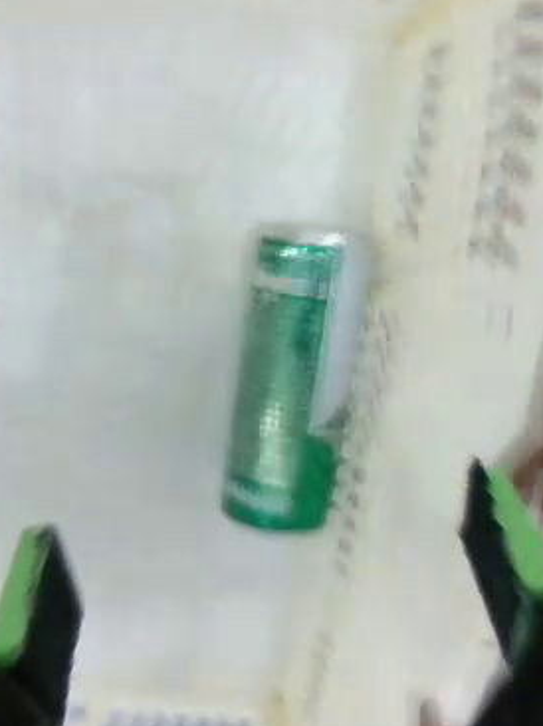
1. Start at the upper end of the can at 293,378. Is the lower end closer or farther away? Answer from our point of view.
Farther away
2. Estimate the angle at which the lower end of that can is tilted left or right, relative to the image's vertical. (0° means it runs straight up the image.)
8° left
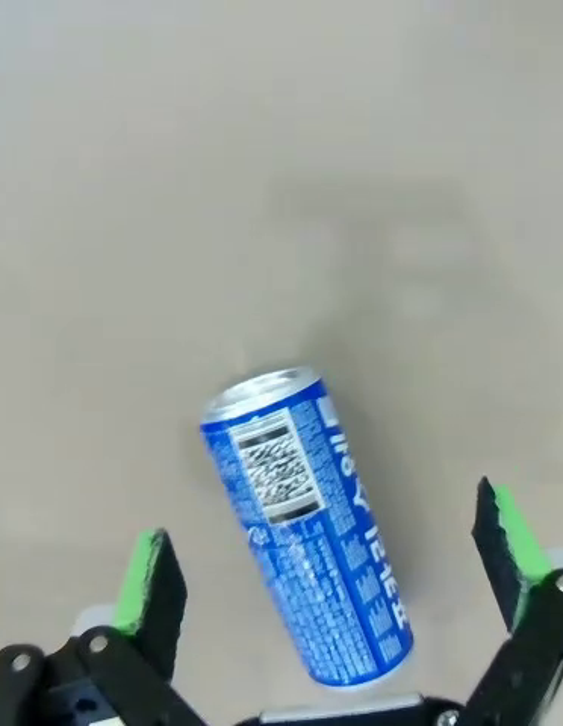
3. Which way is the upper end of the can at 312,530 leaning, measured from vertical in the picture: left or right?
Left
